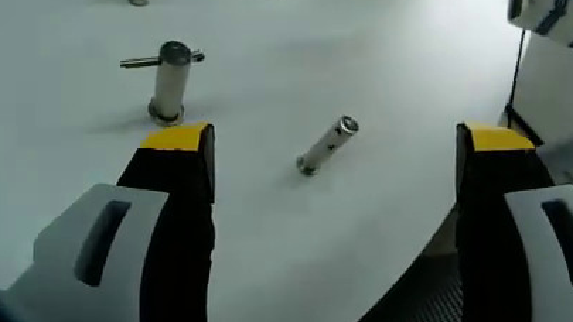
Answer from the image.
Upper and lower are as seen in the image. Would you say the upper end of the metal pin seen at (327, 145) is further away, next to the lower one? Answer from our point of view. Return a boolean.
false
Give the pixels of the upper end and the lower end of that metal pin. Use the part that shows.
(352, 119) and (301, 171)
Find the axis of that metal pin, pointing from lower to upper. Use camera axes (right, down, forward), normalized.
(0.36, -0.43, -0.83)
